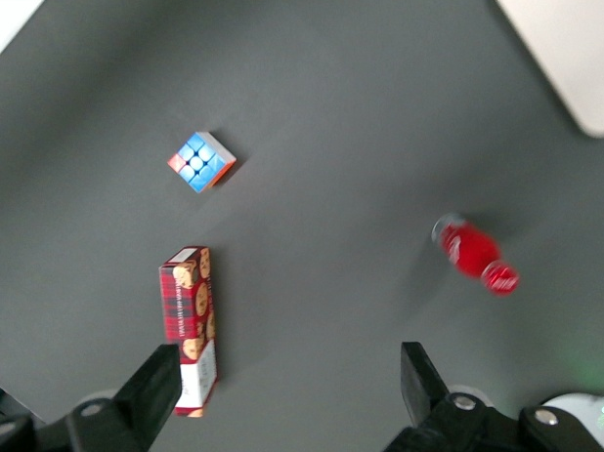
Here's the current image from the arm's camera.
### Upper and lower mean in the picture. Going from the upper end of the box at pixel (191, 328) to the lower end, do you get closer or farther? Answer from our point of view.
Farther.

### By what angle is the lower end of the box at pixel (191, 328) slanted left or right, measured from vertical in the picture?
8° right.

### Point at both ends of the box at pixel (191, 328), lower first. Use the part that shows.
(204, 415) and (181, 247)

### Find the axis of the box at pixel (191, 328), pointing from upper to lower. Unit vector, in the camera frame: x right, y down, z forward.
x=0.03, y=0.96, z=0.29

